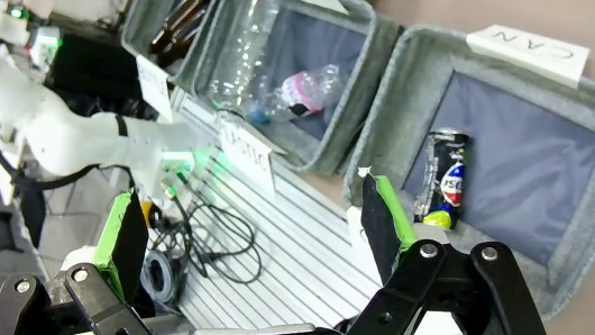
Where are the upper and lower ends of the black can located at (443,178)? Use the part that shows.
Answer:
(448,129) and (435,227)
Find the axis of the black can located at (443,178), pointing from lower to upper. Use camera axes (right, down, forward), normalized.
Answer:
x=0.18, y=-0.98, z=0.08
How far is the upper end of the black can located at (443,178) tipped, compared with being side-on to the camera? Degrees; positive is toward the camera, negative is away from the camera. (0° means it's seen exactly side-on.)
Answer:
-6
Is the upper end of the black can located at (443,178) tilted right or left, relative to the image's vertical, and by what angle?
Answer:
Right by 8°.
